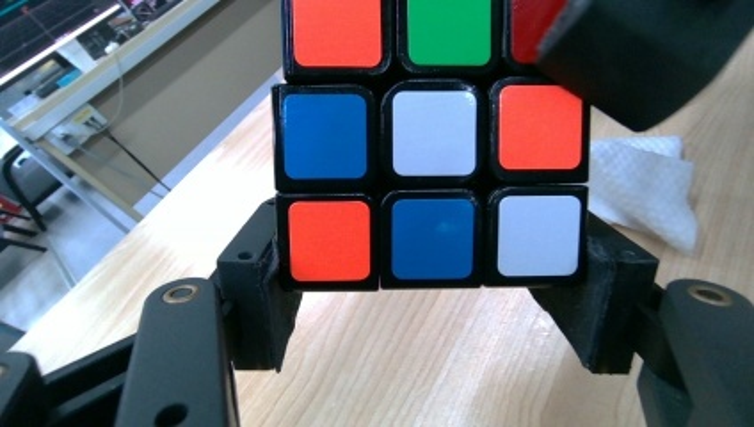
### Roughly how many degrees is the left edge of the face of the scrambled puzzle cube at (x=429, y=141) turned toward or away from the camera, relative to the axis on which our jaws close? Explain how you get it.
Normal (right, down, forward): [0.00, 0.17, -0.99]
Line between the fingertips: [1.00, 0.00, 0.00]
Result: 0°.

